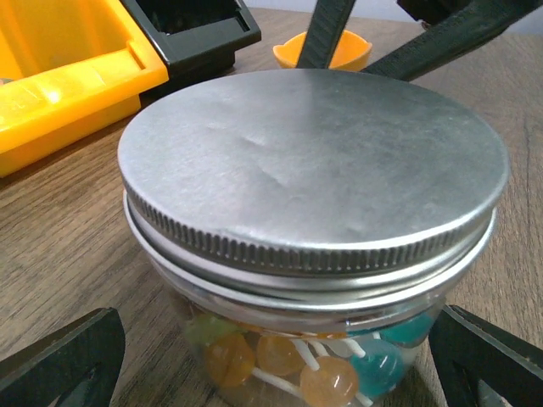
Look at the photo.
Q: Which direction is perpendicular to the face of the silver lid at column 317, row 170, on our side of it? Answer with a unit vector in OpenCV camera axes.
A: [0.00, -0.77, -0.64]
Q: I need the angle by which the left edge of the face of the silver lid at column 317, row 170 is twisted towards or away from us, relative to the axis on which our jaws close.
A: towards us by 1 degree
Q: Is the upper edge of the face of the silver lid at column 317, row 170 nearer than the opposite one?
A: no
